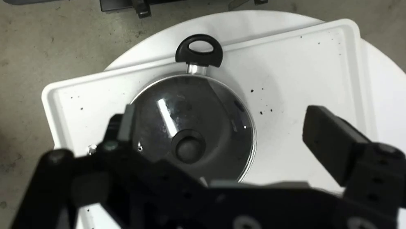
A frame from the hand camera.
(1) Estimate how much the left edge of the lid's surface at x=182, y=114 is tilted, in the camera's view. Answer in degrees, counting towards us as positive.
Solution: -6
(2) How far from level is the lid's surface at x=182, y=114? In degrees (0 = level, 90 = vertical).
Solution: 9 degrees.
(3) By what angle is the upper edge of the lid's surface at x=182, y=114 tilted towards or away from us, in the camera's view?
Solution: Towards by 9 degrees.
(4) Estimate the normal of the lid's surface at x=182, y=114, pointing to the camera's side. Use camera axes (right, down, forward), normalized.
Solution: (-0.04, 0.16, -0.99)
